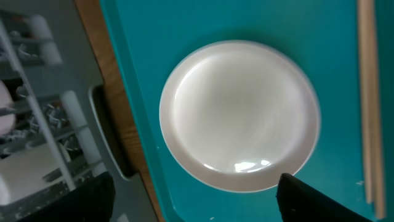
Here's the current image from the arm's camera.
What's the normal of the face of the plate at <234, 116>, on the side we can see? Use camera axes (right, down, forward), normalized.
x=-0.29, y=0.27, z=-0.92
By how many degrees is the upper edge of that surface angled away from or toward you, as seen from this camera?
17° toward me
